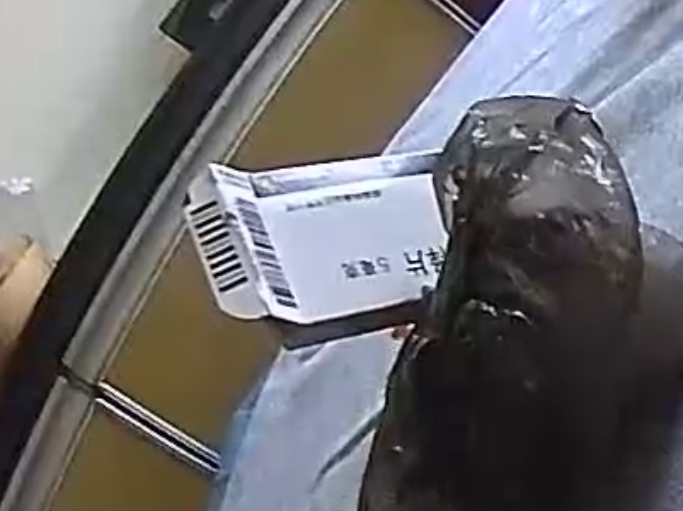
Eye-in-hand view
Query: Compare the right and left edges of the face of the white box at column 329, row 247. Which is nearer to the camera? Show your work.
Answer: Normal (right, down, forward): (0.17, -0.63, -0.76)
Result: The left edge.
